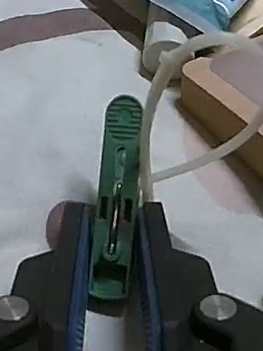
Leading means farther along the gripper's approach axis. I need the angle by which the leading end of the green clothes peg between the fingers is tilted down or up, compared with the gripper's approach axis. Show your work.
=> Ends: upper [123, 95]; lower [106, 312]
Axis, lower to upper (right, down, forward): (0.06, -0.94, 0.33)
Fingers: (-0.06, -0.42, 0.91)
Result: 47 deg up
